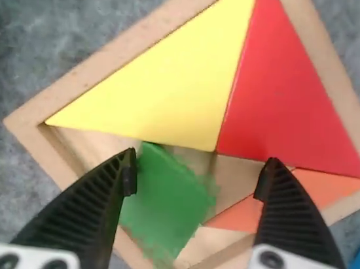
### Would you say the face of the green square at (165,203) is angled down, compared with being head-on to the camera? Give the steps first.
Normal (right, down, forward): (-0.11, 0.35, -0.93)
Result: yep

